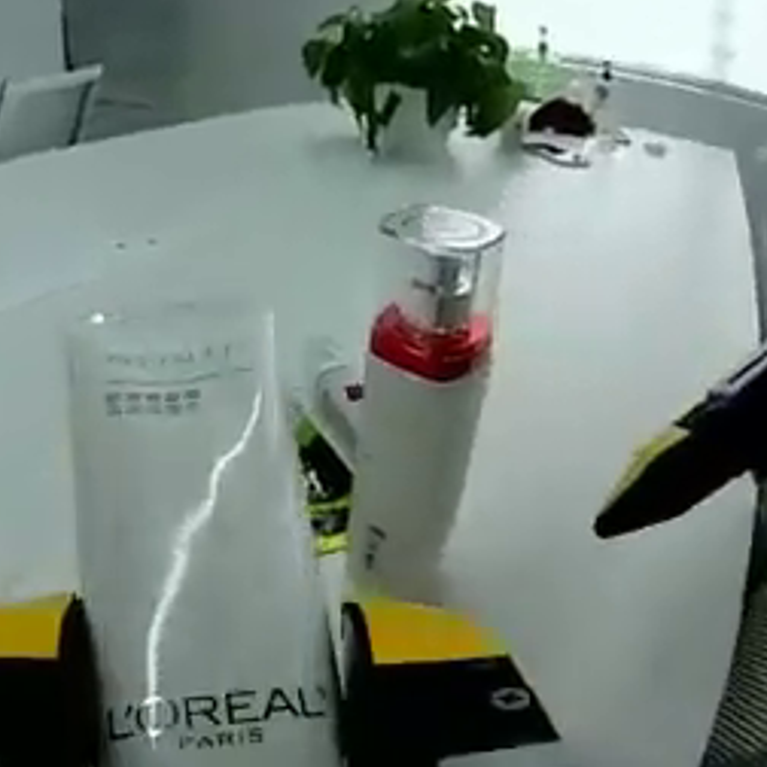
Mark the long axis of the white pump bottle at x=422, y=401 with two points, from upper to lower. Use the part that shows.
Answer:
x=452, y=206 and x=379, y=593
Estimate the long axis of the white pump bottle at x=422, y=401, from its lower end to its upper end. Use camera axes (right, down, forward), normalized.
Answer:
(0.13, -0.88, -0.45)
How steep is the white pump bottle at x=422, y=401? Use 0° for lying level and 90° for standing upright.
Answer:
85 deg
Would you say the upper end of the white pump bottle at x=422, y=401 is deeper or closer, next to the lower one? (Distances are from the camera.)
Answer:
closer
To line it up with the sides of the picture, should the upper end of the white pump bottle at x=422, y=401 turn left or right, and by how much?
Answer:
turn it 11 deg left
